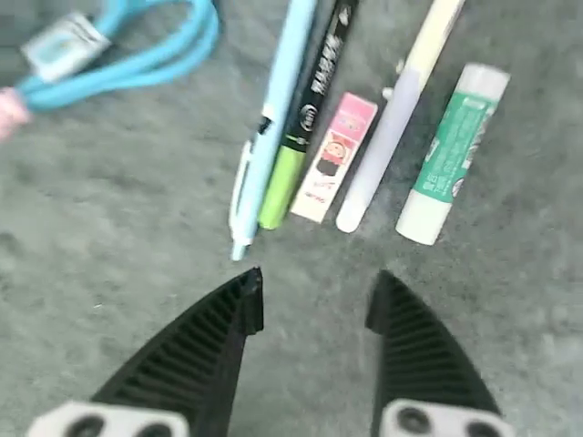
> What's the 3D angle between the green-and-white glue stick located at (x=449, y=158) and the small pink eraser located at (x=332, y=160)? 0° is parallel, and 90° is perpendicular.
5°
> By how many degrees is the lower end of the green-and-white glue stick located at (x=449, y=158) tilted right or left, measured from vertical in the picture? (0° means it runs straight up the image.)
23° left
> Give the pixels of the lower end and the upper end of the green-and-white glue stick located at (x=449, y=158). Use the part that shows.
(x=414, y=241) and (x=489, y=66)
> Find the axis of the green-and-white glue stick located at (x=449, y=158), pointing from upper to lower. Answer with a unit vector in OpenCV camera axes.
(-0.32, 0.92, 0.22)
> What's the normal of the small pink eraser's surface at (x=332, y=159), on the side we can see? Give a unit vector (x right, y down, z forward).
(-0.01, 0.23, -0.97)
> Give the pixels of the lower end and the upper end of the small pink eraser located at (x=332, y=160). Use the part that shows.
(x=305, y=219) and (x=361, y=97)
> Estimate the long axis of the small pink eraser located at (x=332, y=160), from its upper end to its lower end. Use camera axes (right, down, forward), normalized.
(-0.40, 0.89, 0.21)
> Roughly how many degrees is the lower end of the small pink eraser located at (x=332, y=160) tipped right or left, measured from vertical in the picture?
25° left
